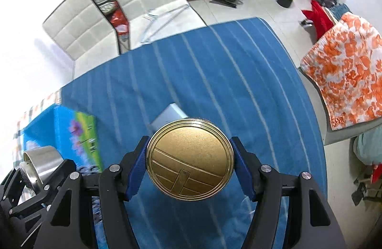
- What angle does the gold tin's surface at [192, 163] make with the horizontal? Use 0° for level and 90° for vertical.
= 10 deg
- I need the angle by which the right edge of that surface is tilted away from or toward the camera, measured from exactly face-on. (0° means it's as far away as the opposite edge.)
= 3 deg toward the camera
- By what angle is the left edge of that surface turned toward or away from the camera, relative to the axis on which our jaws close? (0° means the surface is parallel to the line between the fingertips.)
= 4 deg away from the camera
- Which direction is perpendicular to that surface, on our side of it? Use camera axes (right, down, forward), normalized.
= (-0.06, 0.04, -1.00)
